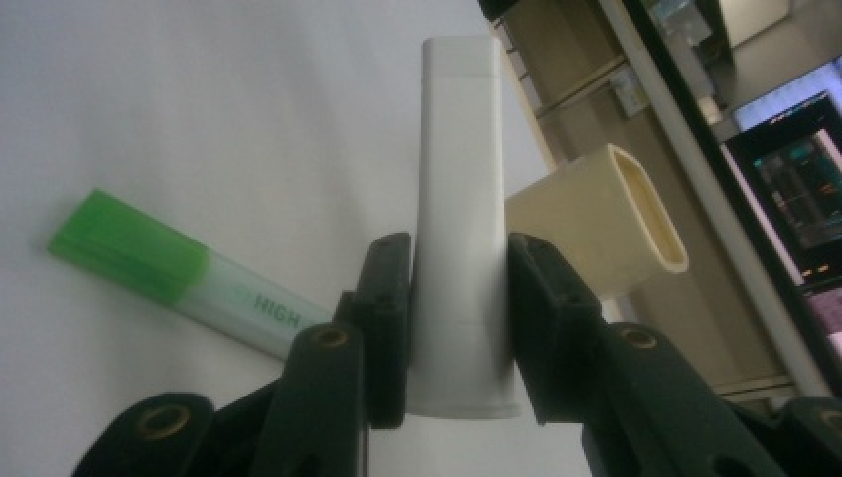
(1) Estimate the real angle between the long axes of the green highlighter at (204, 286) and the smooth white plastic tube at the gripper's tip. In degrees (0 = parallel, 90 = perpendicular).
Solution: 70°
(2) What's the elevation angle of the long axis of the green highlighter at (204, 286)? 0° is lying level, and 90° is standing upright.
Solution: 1°
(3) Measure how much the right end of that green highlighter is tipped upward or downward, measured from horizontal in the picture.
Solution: Downward by 26°
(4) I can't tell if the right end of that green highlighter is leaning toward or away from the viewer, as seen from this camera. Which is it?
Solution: Away from the viewer
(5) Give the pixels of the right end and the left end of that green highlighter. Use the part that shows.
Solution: (316, 341) and (67, 219)
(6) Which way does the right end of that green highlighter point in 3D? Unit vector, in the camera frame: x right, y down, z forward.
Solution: (0.70, 0.52, 0.49)
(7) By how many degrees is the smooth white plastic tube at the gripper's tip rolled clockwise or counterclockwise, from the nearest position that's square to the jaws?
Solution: Clockwise by 3°
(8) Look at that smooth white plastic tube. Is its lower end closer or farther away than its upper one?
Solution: Closer
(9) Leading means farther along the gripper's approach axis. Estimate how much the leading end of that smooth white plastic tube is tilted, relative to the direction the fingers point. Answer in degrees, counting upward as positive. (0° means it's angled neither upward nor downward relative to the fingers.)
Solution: 57
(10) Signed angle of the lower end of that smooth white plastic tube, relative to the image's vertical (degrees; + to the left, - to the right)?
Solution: 1
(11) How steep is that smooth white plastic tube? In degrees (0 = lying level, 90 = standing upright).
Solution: 15°
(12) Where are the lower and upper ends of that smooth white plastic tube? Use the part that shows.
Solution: (457, 417) and (463, 37)
